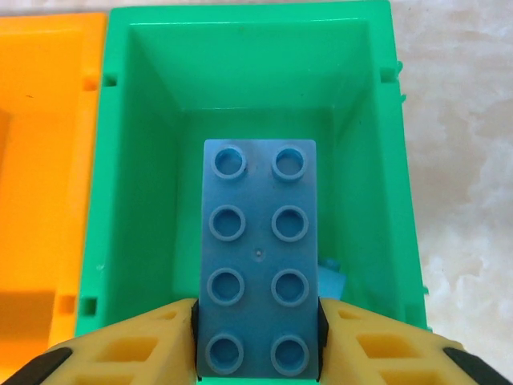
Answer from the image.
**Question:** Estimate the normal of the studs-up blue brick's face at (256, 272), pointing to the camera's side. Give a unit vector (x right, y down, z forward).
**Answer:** [-0.03, -0.15, -0.99]

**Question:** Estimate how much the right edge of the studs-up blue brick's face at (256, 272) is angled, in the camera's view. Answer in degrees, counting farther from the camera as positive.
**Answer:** -2

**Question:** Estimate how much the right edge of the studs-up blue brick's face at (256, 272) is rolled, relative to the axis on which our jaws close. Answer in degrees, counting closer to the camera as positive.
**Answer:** 2

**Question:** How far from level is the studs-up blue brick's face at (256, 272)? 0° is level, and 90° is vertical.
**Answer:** 2°

